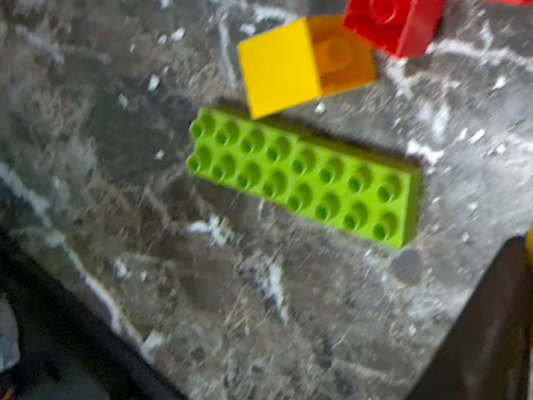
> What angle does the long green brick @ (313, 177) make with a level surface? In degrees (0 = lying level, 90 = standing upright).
0°
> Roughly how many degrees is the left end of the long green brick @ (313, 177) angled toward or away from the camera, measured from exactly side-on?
42° away
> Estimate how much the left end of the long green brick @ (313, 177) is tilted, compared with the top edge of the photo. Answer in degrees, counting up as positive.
20
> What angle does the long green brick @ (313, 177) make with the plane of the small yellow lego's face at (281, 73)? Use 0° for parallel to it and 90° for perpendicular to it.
0°
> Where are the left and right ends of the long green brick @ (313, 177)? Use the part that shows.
(186, 130) and (422, 217)
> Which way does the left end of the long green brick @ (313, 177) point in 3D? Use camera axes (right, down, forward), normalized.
(-0.65, -0.34, 0.67)
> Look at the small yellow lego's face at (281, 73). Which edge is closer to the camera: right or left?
right
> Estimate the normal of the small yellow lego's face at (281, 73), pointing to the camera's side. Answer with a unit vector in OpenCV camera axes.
(-0.75, 0.28, -0.59)
